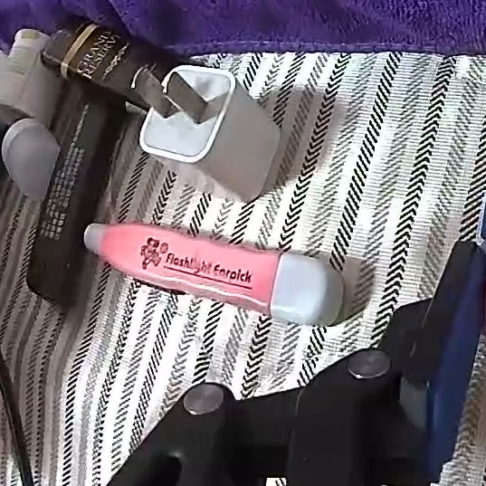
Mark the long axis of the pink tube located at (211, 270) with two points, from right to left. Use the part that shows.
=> (342, 300) and (84, 232)
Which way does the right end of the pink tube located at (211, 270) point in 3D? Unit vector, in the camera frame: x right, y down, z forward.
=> (0.82, 0.14, -0.56)
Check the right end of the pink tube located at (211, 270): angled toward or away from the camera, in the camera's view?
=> Toward.
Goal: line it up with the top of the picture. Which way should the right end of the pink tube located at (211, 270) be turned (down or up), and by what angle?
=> Turn it 15° up.
